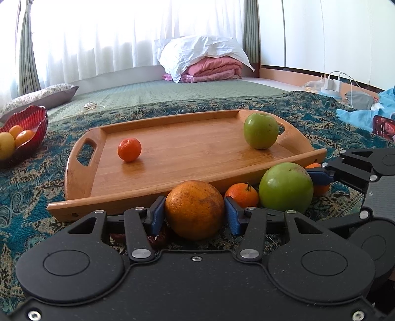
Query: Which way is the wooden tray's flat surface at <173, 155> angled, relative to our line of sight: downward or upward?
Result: upward
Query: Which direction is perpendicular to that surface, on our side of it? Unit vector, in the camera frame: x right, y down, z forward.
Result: x=-0.01, y=-0.86, z=-0.51
